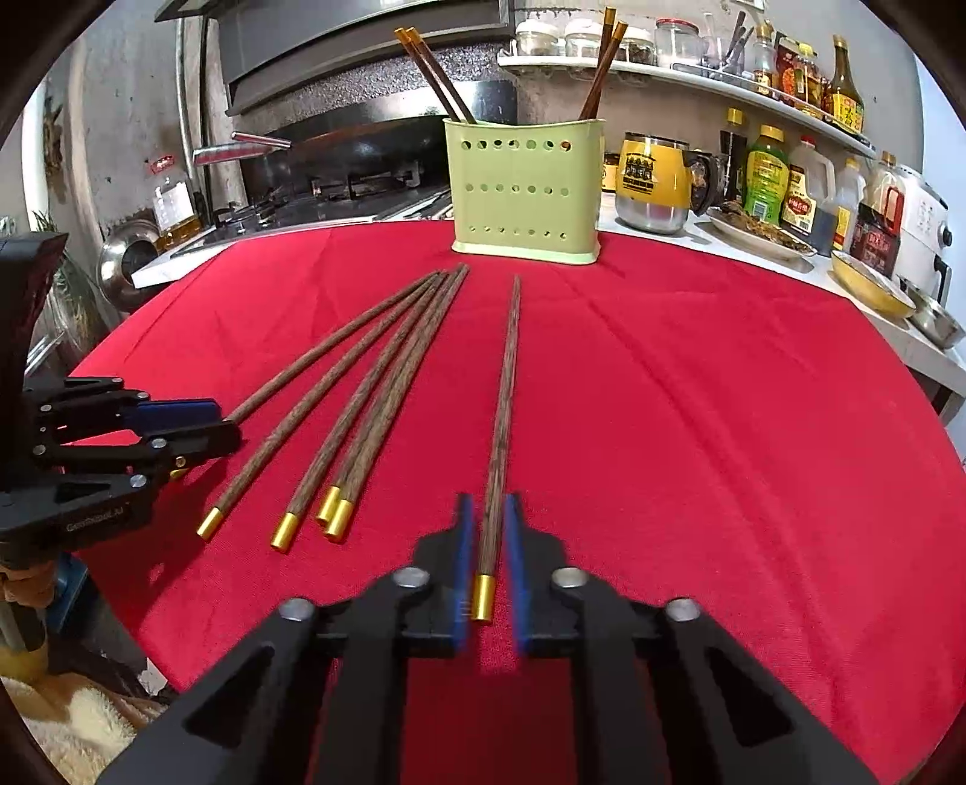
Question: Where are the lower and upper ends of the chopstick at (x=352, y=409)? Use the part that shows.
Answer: (x=276, y=549) and (x=443, y=275)

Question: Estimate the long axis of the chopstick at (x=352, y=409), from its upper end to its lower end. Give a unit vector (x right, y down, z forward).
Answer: [-0.19, 0.64, -0.75]

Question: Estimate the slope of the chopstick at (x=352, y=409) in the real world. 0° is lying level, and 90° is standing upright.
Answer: 1 degree

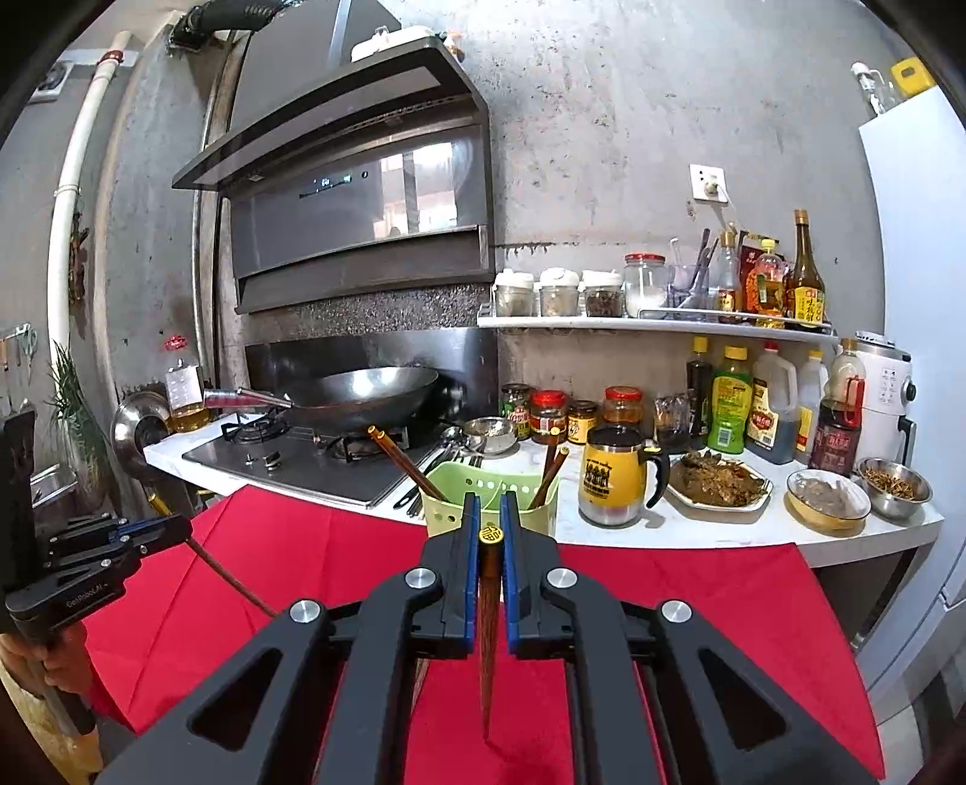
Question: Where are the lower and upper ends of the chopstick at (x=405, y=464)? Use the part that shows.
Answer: (x=443, y=502) and (x=369, y=426)

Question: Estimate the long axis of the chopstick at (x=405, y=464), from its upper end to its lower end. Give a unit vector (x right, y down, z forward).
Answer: [0.39, 0.68, 0.62]

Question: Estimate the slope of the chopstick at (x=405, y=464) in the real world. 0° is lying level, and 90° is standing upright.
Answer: 56 degrees

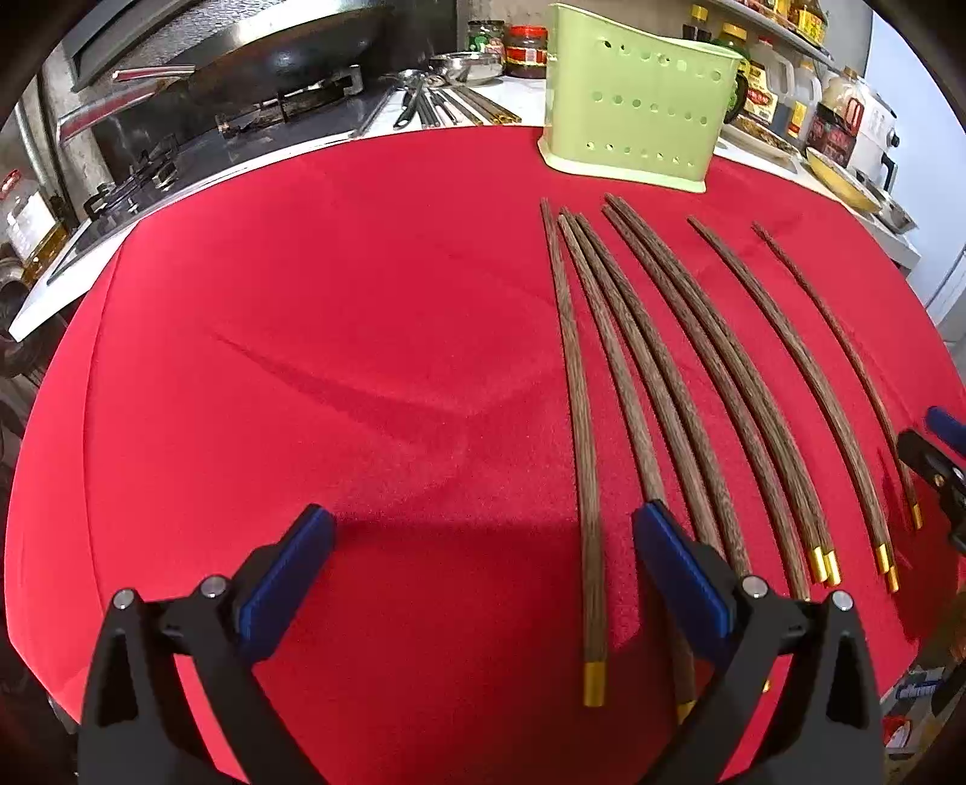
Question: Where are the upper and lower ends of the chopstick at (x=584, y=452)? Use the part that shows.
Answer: (x=542, y=198) and (x=593, y=707)

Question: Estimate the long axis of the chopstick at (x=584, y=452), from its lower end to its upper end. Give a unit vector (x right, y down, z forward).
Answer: [0.02, -0.85, 0.53]

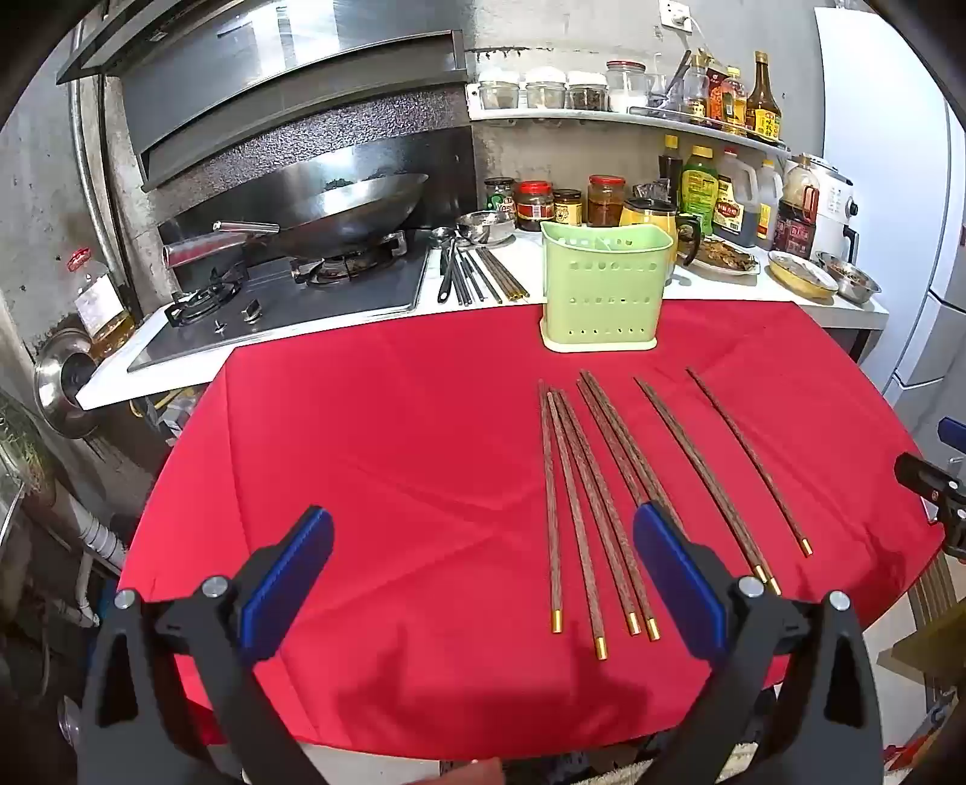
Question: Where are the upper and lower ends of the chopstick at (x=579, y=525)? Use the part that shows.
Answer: (x=548, y=390) and (x=602, y=660)

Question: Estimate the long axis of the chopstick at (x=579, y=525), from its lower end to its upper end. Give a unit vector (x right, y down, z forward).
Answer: [-0.04, -0.66, 0.75]

